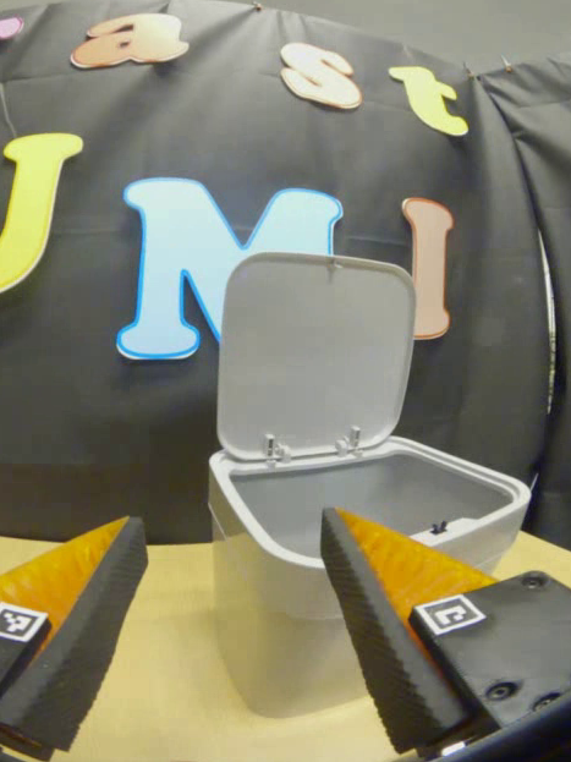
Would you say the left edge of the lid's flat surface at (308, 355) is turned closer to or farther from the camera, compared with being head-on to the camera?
Closer.
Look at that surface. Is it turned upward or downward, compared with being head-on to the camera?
Down.
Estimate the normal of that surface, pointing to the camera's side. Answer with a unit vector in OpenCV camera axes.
[0.40, 0.20, -0.90]
